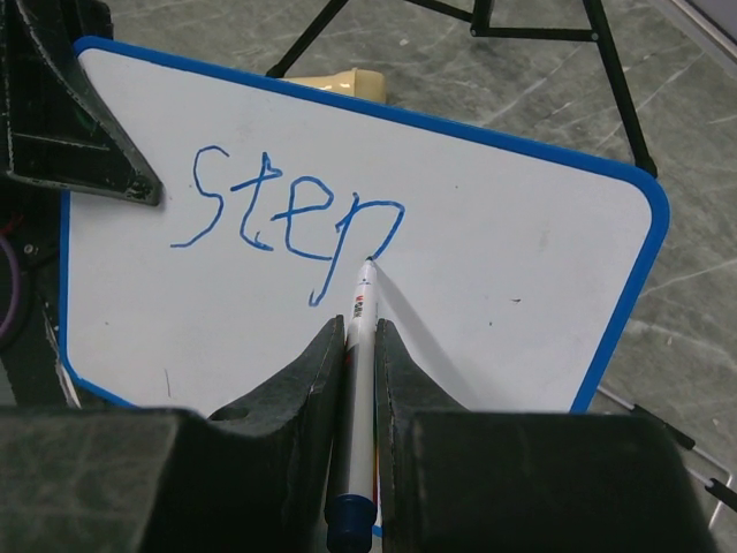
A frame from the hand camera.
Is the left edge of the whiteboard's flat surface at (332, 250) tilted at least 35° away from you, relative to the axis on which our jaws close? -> No.
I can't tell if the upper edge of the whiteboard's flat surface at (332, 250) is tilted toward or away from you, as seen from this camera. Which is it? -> Toward.
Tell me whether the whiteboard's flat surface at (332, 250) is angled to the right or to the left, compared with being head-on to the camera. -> Left.
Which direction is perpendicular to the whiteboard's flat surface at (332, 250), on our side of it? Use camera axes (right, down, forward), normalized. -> x=-0.36, y=0.21, z=-0.91
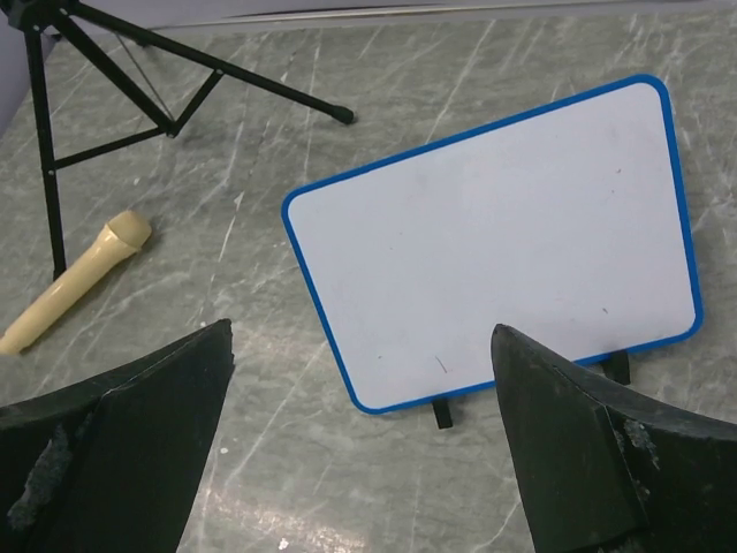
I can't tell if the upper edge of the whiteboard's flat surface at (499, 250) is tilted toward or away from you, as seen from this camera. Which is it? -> Toward.
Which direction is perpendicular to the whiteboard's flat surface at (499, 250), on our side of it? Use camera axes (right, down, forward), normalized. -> x=-0.10, y=0.29, z=-0.95
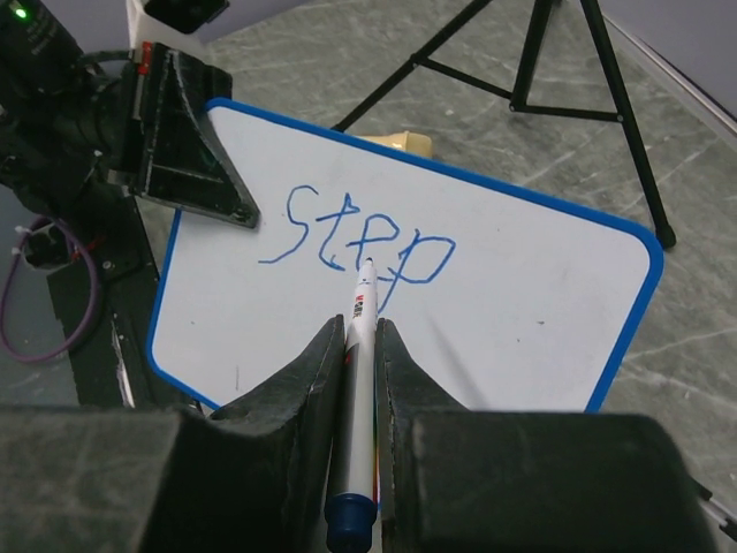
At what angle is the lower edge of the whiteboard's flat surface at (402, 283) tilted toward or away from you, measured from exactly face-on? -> Away by 3°.
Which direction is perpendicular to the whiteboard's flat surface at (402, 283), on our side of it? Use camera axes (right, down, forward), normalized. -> x=-0.40, y=0.04, z=-0.91
